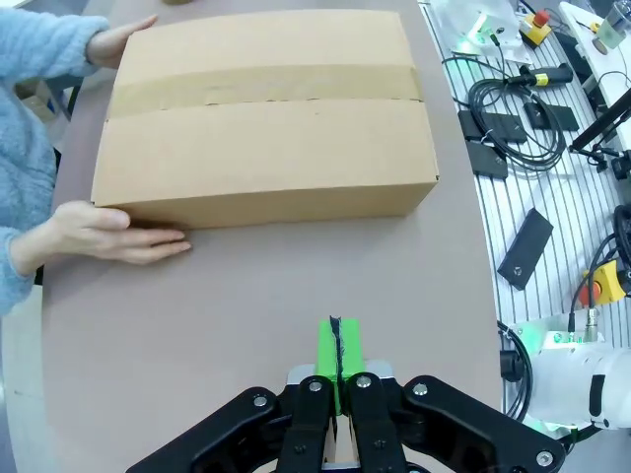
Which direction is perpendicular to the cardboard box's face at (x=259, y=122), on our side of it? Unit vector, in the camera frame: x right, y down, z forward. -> x=0.03, y=-0.26, z=-0.97
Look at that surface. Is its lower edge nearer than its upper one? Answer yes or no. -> Yes
